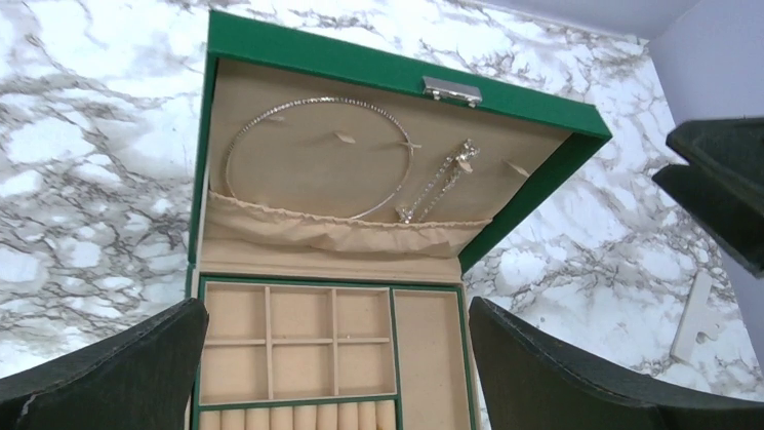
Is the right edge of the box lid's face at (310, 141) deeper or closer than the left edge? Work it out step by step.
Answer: Normal (right, down, forward): [0.24, 0.80, -0.55]
Result: Deeper.
